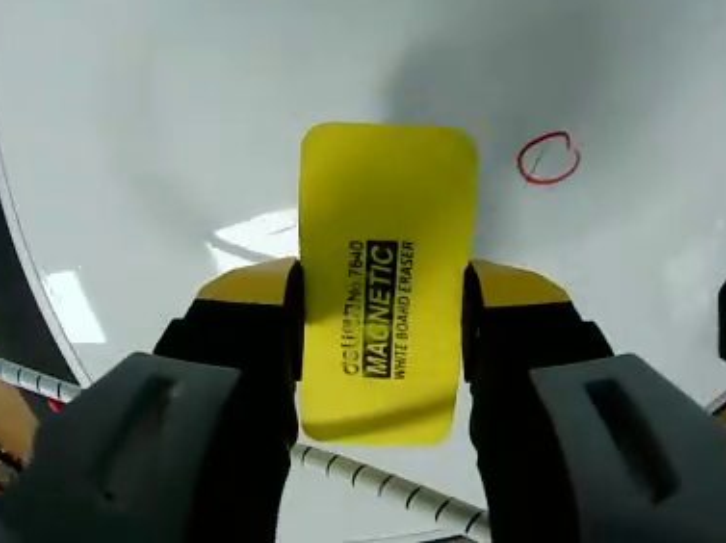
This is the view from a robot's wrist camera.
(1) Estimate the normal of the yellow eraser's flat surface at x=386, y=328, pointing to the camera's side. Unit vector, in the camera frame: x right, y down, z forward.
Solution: [-0.03, 0.35, -0.93]
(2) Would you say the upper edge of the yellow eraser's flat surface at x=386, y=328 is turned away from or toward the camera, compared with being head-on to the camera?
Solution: Toward
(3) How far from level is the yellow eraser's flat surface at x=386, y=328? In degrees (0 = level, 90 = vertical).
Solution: 3°
